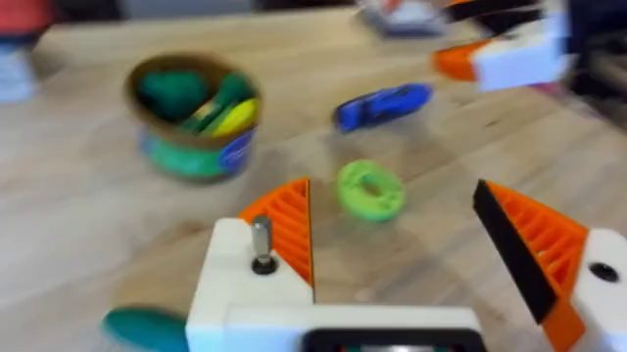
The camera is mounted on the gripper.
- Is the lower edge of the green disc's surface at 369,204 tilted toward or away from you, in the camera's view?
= toward
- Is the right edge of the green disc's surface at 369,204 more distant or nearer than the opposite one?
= more distant
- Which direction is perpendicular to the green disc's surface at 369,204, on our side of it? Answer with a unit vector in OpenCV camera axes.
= [0.27, -0.60, -0.76]
